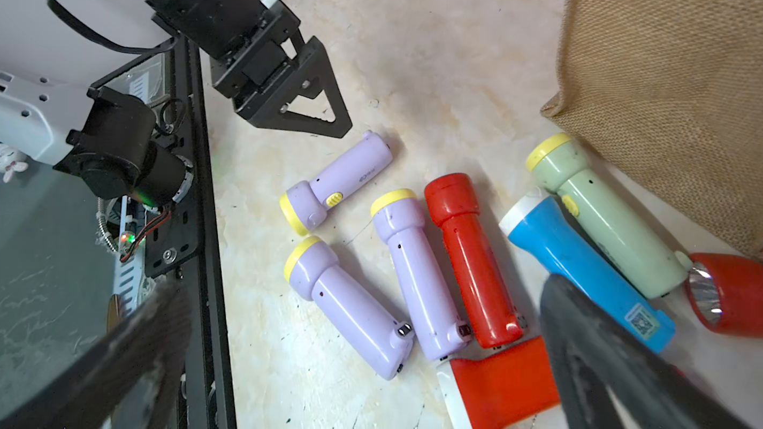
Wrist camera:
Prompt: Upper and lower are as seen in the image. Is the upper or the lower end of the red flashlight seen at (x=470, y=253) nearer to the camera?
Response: The lower end

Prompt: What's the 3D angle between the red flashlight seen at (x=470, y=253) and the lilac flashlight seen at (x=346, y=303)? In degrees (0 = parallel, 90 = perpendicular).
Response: 39 deg

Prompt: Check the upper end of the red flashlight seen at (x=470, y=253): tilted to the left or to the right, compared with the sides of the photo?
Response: To the left

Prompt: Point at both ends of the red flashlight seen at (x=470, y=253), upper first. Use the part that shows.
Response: (x=445, y=175) and (x=500, y=345)

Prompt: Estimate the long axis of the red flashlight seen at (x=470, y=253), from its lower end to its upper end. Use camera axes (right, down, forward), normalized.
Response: [-0.21, -0.93, 0.30]

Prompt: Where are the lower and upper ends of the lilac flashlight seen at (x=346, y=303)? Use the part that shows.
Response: (x=403, y=365) and (x=295, y=248)

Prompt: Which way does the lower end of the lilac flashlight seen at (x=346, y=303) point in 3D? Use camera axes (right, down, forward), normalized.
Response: [0.75, 0.55, -0.36]

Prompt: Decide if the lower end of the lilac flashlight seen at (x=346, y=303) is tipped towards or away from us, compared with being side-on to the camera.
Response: Towards us

